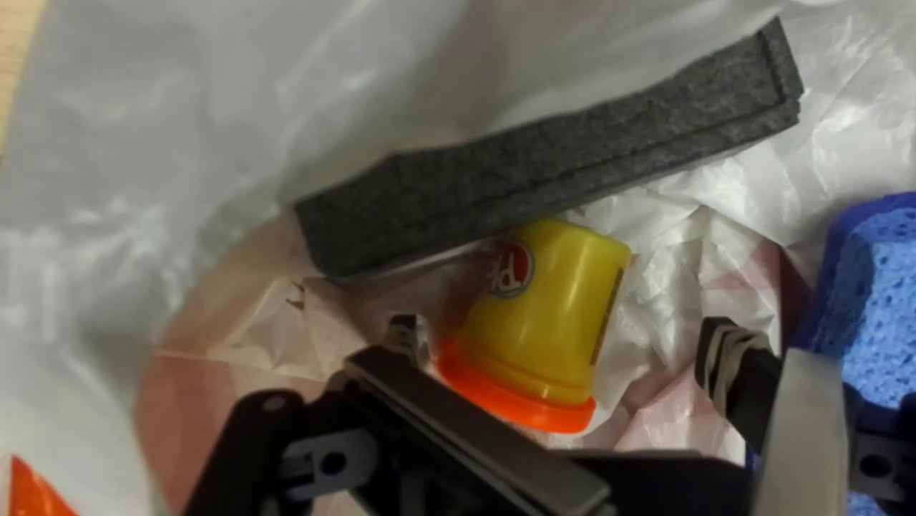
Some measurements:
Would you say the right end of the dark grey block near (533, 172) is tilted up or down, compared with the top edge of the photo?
up

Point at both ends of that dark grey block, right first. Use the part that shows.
(802, 84) and (307, 245)

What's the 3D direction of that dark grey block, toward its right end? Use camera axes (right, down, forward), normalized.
[0.95, -0.31, -0.01]

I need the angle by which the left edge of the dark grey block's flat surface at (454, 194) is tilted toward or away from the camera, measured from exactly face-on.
0°

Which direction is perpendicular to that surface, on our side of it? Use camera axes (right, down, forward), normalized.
[0.01, 0.01, -1.00]

